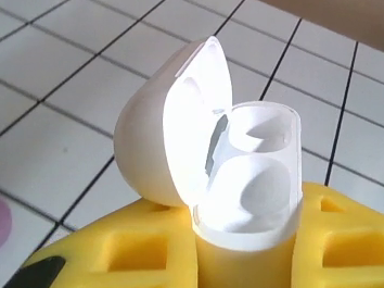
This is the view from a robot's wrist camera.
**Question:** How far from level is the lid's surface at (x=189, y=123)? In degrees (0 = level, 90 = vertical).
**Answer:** 59°.

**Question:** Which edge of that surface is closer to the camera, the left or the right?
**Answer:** Left.

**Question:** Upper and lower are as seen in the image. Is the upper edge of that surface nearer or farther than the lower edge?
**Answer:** Farther.

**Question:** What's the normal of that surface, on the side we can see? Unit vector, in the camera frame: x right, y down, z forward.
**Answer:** x=0.93, y=-0.15, z=-0.33

